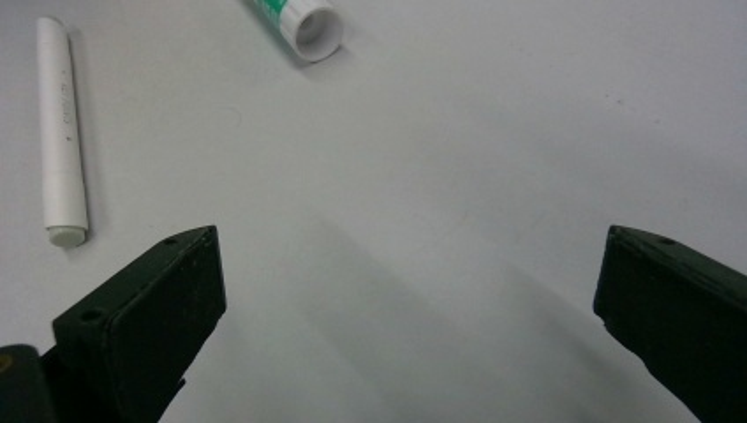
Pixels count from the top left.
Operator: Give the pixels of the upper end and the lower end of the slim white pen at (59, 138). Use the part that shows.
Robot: (51, 18) and (66, 247)
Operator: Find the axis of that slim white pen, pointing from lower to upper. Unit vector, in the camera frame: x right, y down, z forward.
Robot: [-0.43, -0.77, 0.47]
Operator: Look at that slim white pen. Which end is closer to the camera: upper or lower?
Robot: The lower end.
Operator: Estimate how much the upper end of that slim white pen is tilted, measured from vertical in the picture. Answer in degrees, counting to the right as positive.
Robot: -4
